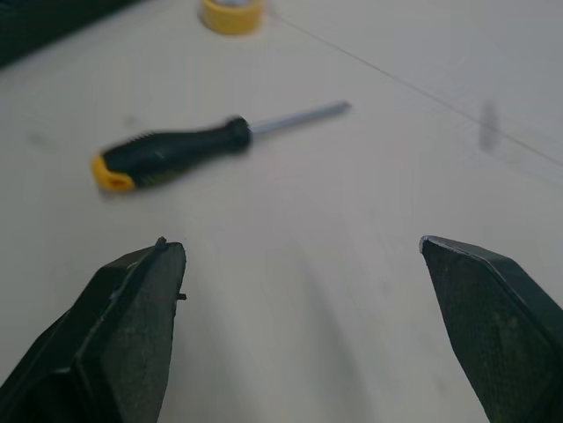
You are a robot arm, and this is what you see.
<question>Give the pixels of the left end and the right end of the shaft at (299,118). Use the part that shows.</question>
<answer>(251,131) and (349,105)</answer>
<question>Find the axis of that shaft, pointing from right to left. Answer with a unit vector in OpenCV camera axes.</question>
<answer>x=-0.91, y=0.31, z=-0.29</answer>
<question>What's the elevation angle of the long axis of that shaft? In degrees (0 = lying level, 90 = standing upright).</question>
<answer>1°</answer>
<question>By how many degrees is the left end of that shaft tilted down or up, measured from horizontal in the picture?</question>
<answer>Down by 14°</answer>
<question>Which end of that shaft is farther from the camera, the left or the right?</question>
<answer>The right end</answer>
